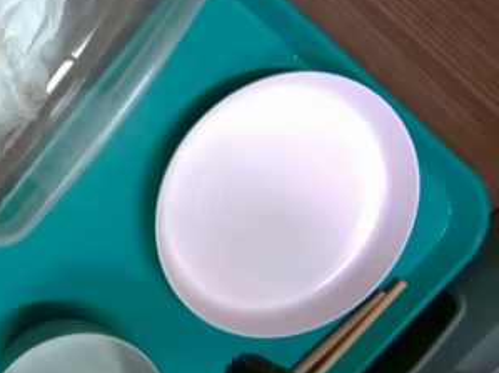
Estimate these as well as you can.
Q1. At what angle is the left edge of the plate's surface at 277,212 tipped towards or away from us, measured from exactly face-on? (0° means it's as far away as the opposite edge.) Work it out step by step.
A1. Normal (right, down, forward): x=0.51, y=0.23, z=-0.83
Result: Towards us by 34°.

